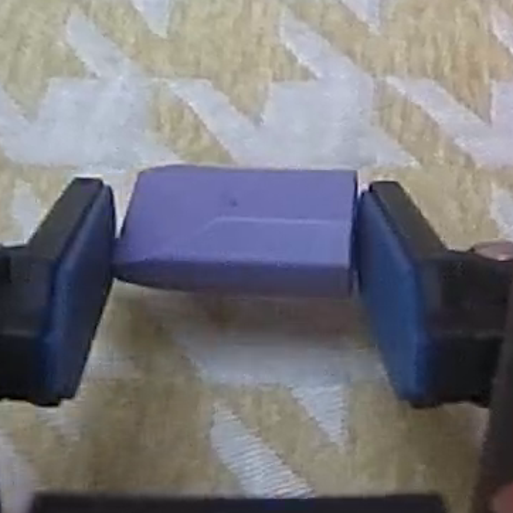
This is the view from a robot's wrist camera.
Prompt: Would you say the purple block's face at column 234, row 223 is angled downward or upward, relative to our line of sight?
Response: upward

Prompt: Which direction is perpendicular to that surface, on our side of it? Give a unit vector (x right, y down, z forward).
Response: (-0.07, -0.56, -0.82)

